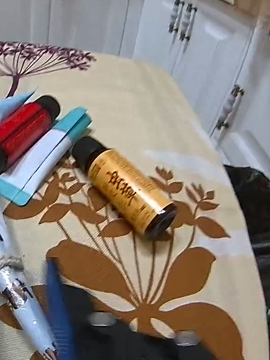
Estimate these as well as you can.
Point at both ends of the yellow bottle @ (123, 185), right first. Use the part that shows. (167, 231) and (76, 141)
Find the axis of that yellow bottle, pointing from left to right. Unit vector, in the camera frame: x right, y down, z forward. x=0.67, y=0.61, z=-0.42
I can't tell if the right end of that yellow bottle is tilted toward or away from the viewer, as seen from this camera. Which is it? Toward the viewer.
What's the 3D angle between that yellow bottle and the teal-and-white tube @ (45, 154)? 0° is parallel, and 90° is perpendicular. 65°.
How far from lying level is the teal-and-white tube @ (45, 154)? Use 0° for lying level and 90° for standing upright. 7°.
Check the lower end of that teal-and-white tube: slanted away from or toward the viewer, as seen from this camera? Toward the viewer.
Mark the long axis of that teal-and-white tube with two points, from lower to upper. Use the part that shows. (4, 199) and (86, 109)
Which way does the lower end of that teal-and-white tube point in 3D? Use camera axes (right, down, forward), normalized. x=-0.38, y=0.65, z=-0.66
